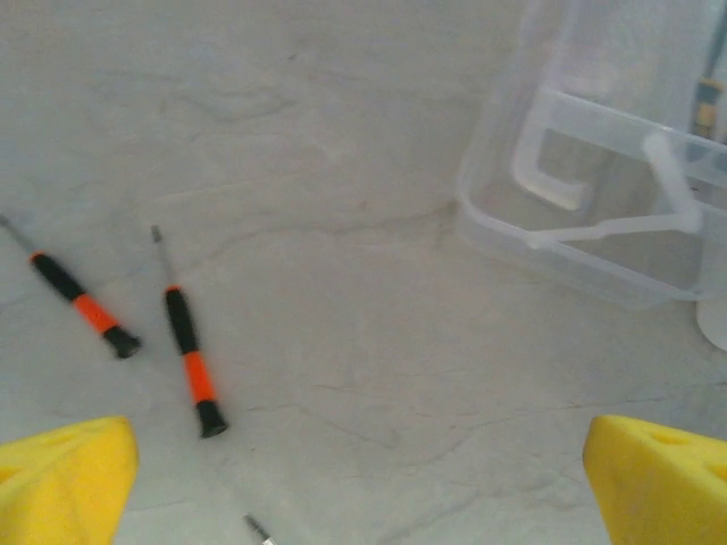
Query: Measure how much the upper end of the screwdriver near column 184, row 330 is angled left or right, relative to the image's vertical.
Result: left by 16 degrees
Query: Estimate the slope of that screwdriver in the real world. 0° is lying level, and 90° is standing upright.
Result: 5 degrees
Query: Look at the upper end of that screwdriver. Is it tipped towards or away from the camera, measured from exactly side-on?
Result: away
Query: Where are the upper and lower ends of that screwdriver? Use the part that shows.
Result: column 155, row 226 and column 214, row 435
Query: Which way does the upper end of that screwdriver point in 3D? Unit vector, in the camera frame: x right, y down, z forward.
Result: (-0.42, -0.79, 0.44)
